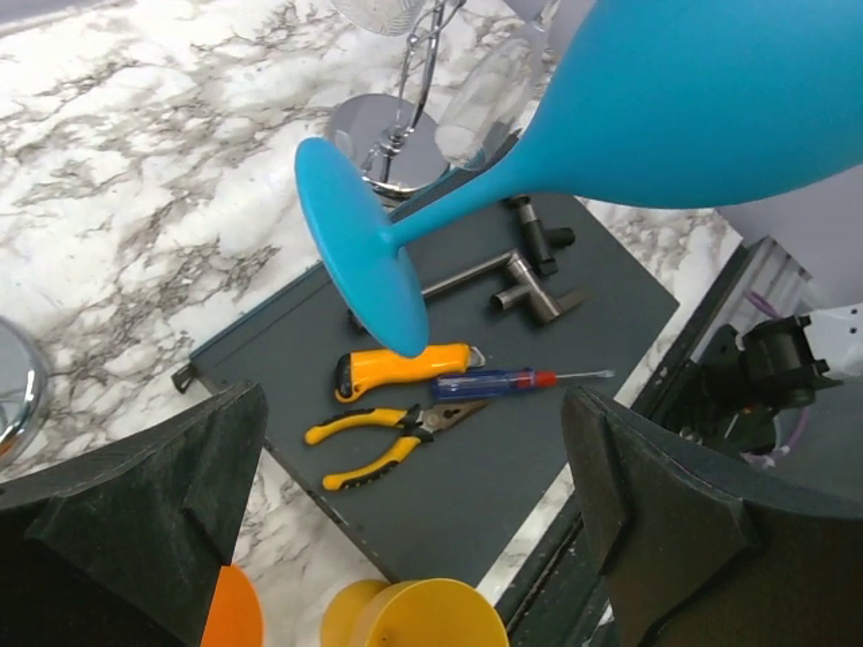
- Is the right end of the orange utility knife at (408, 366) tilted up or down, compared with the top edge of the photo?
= Up.
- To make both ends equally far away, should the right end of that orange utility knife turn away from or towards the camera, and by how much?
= Turn it towards the camera by 25 degrees.
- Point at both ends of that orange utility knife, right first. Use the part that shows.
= (484, 353) and (332, 379)
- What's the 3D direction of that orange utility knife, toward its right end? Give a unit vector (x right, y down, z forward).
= x=0.88, y=-0.11, z=0.47
